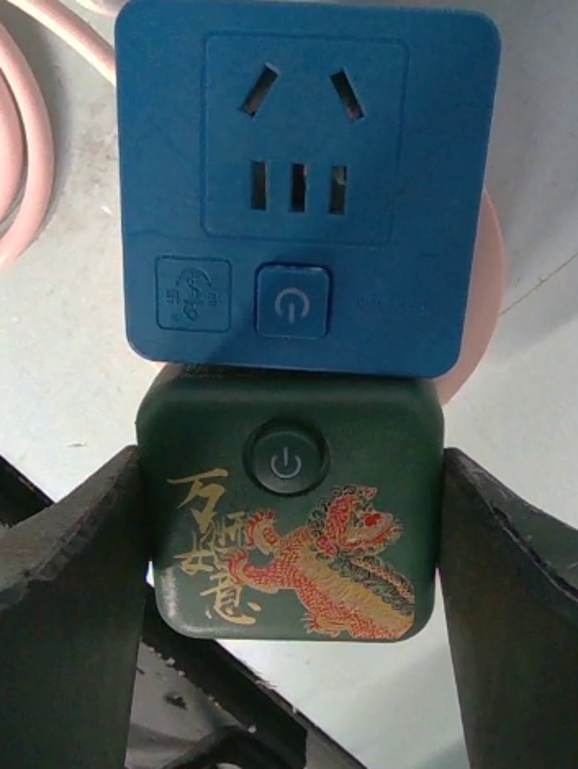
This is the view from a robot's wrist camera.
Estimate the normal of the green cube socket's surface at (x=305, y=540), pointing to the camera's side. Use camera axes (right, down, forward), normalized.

[-0.05, 0.31, -0.95]

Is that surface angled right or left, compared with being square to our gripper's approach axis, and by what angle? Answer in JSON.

{"direction": "left", "degrees": 2}

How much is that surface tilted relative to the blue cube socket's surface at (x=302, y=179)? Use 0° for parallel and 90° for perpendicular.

5 degrees.

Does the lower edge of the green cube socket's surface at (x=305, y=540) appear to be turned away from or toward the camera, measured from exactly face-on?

Away.

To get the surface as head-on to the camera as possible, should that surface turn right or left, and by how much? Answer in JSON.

{"turn": "right", "degrees": 2}

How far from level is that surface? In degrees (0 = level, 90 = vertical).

7 degrees.

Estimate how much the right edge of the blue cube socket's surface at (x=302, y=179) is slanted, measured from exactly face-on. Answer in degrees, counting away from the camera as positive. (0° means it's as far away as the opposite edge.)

-2

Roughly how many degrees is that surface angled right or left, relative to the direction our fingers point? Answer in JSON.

{"direction": "left", "degrees": 2}

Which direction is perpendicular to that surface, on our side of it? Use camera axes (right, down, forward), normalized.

[-0.05, 0.40, -0.92]

